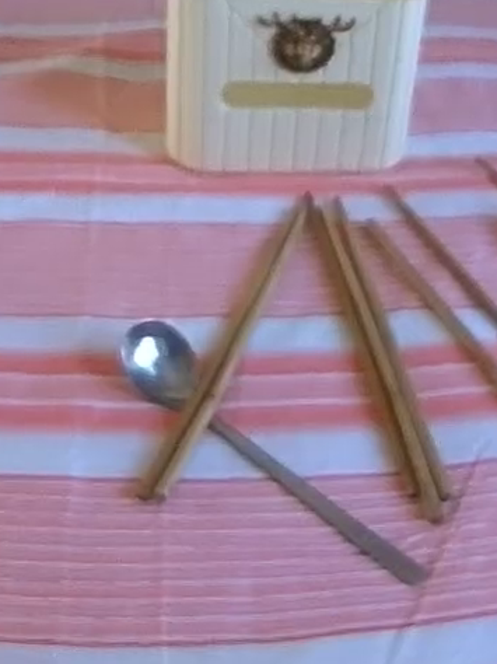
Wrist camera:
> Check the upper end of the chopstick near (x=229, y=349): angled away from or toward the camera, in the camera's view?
Away.
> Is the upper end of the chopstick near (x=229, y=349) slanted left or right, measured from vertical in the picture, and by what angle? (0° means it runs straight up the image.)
27 degrees right.
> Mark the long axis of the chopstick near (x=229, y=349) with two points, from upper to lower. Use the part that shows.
(x=306, y=193) and (x=150, y=502)
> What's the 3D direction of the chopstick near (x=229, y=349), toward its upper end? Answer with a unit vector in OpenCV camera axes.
[0.31, -0.64, 0.71]
